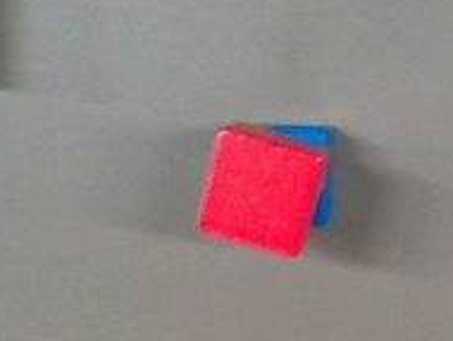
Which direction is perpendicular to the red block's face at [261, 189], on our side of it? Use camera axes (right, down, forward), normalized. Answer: x=-0.25, y=0.11, z=-0.96
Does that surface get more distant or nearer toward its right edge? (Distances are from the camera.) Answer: Nearer
